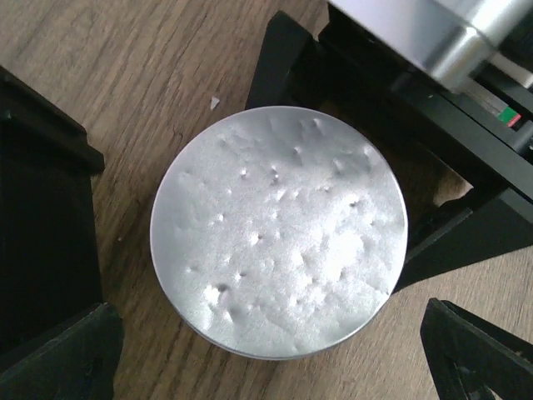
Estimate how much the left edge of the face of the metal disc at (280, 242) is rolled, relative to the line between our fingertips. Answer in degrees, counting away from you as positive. 1
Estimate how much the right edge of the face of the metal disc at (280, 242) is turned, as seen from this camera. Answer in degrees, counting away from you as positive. 0
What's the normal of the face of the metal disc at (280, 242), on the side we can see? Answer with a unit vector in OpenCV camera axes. [-0.04, -0.26, -0.97]
